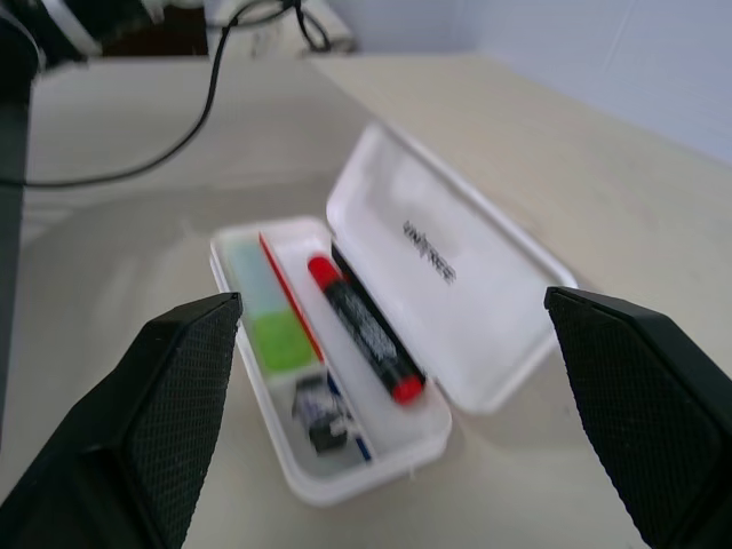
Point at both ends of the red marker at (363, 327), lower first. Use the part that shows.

(414, 399) and (313, 257)

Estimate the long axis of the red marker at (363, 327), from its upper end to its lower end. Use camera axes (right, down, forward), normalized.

x=0.48, y=0.60, z=-0.64

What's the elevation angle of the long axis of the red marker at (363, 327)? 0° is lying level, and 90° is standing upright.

0 degrees

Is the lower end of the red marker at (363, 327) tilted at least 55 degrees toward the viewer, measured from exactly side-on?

No

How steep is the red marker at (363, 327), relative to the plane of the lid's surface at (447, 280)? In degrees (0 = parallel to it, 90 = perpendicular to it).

5 degrees

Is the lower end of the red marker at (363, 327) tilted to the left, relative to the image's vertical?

No

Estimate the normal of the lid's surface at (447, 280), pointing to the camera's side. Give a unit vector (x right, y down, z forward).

x=-0.77, y=-0.18, z=-0.61

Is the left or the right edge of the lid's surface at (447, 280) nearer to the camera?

The right edge

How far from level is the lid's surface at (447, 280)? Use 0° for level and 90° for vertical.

63 degrees

